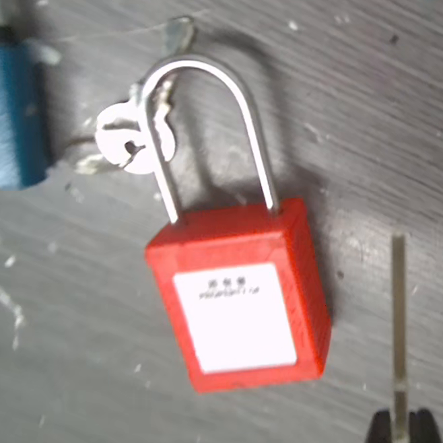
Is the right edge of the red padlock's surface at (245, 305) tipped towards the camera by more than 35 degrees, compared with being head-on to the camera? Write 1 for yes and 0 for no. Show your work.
Normal (right, down, forward): x=-0.33, y=0.44, z=-0.84
Result: 0

